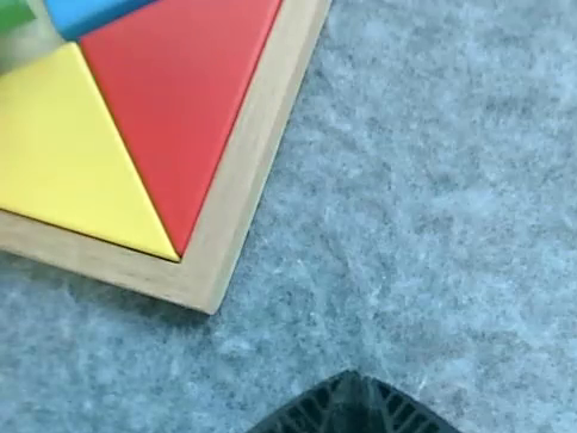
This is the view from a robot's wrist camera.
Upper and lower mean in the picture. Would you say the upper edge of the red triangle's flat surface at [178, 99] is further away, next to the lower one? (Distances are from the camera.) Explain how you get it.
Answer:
Normal (right, down, forward): x=-0.18, y=-0.29, z=-0.94
Result: Yes
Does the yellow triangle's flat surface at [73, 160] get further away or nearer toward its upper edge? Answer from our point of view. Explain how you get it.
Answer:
Normal (right, down, forward): x=-0.19, y=-0.29, z=-0.94
Result: Further away
